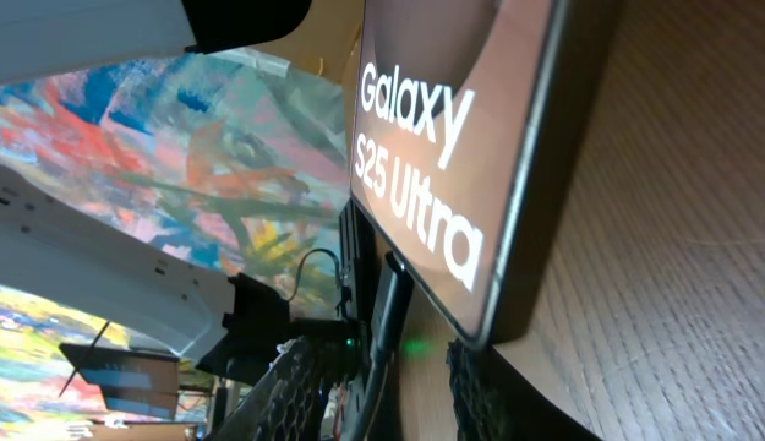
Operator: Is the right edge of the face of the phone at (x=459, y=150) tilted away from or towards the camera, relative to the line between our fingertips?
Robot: towards the camera
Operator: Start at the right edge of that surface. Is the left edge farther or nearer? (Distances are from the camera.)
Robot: farther
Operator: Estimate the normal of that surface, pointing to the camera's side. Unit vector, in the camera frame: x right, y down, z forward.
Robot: (-0.93, 0.02, -0.36)
